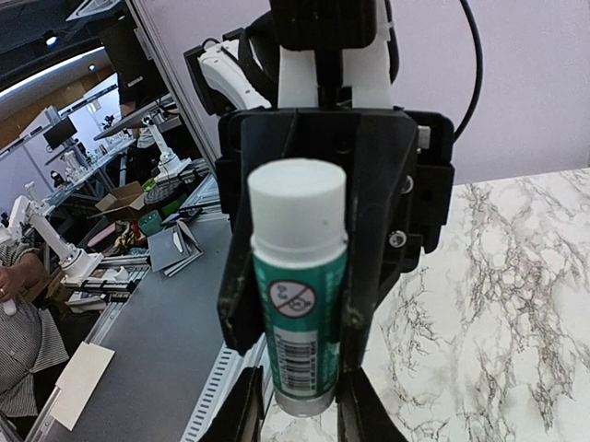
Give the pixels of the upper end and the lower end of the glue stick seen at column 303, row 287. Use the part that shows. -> column 299, row 158 and column 305, row 416
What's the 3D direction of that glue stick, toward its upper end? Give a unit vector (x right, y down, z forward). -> [-0.04, -0.89, -0.45]
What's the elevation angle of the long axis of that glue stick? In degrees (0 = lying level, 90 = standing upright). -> 71°.
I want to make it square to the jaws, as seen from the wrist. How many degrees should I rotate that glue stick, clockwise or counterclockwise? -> Turn it 2° clockwise.
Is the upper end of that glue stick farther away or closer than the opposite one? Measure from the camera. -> Closer.
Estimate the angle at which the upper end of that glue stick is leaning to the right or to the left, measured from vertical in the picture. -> 1° to the left.
